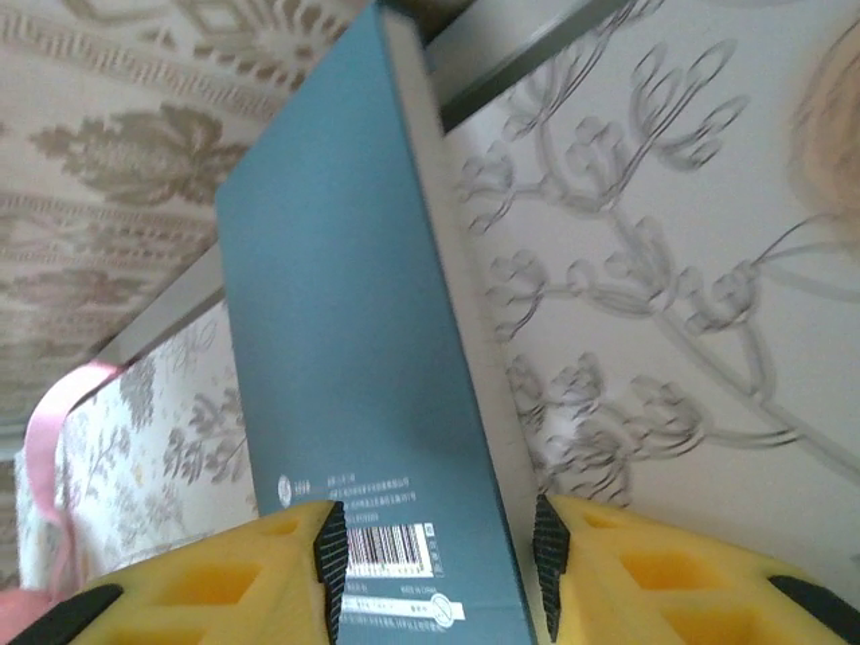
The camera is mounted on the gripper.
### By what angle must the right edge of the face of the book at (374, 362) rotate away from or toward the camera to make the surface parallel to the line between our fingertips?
turn it 43 deg away from the camera

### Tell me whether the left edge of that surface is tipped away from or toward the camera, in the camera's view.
away

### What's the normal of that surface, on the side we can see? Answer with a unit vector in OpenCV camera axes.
(-0.68, 0.00, -0.73)

